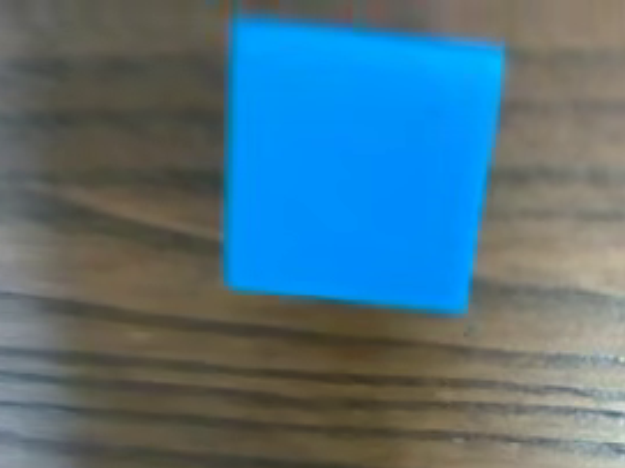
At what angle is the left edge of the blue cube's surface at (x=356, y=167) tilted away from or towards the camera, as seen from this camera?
Away by 4 degrees.
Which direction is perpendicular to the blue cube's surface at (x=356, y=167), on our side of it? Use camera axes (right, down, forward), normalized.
x=-0.12, y=0.08, z=-0.99
